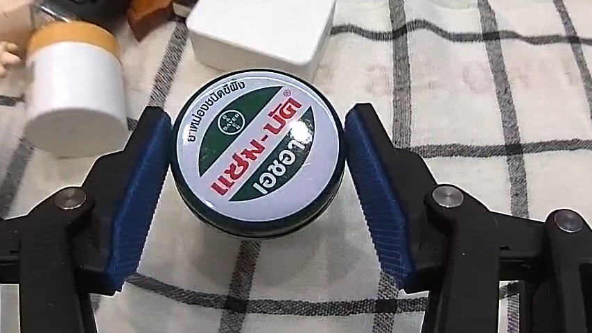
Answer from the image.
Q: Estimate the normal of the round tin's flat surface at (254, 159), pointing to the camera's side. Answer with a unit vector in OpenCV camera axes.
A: (0.05, -0.32, -0.94)
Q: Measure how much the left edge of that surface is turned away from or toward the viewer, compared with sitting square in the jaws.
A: 2 degrees away from the viewer
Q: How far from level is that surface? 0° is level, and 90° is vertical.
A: 2 degrees
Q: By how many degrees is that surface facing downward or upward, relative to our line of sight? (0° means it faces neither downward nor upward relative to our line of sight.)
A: 20 degrees upward
